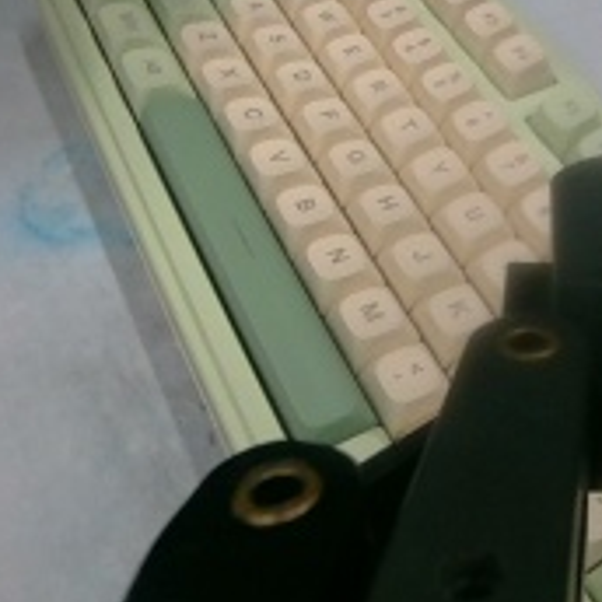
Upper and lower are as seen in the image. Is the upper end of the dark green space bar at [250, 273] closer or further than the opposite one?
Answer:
further
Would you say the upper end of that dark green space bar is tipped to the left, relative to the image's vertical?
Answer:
yes
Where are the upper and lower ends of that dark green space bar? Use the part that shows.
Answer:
[158, 91] and [339, 446]
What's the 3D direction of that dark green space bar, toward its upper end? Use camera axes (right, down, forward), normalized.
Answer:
x=-0.40, y=-0.75, z=0.52
